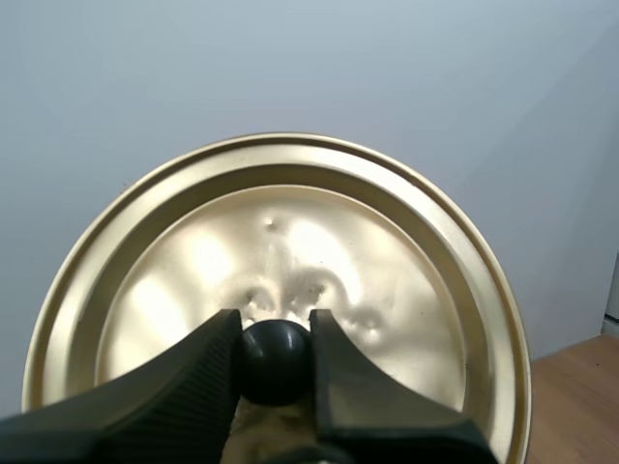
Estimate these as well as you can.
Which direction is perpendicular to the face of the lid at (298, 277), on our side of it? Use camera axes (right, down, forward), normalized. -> [0.00, -0.22, -0.98]
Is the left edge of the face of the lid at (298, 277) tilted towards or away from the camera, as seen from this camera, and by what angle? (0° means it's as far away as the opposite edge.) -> 2° away
